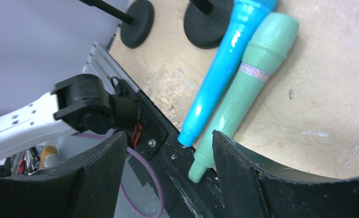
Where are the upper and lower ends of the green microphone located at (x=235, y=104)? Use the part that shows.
(x=288, y=15) and (x=189, y=178)
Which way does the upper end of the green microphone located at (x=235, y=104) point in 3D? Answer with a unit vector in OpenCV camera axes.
x=0.43, y=-0.85, z=-0.30
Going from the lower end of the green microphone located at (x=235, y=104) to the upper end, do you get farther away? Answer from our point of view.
No
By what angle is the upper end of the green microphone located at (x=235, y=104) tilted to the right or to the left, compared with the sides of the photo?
31 degrees to the right
